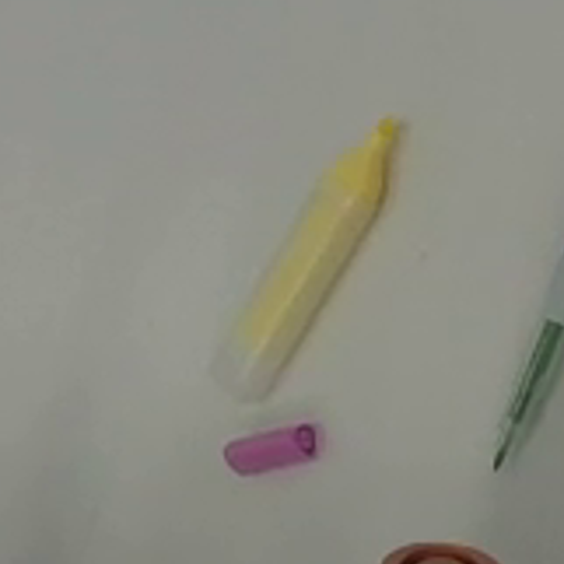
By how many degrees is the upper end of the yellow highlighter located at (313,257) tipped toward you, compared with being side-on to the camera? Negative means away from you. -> 5
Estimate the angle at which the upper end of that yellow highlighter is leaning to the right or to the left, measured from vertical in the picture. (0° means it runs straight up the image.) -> 30° to the right
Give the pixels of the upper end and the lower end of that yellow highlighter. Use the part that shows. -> (394,118) and (233,394)
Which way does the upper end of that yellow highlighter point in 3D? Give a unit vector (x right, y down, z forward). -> x=0.50, y=-0.86, z=-0.11
